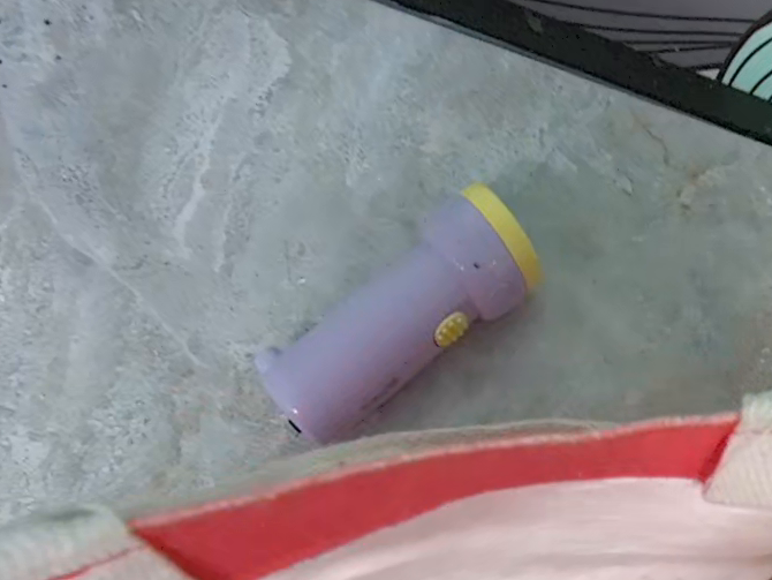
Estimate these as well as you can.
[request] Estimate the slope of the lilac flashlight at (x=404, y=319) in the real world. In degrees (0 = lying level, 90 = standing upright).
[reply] 6 degrees
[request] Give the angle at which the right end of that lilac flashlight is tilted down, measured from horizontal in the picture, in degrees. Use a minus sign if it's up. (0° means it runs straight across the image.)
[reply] -40
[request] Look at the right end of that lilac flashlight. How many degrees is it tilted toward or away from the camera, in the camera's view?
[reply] 2 degrees away
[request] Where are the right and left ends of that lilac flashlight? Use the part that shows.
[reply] (x=519, y=224) and (x=285, y=418)
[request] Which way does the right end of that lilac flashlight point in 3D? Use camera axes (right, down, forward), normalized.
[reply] x=0.78, y=-0.63, z=0.03
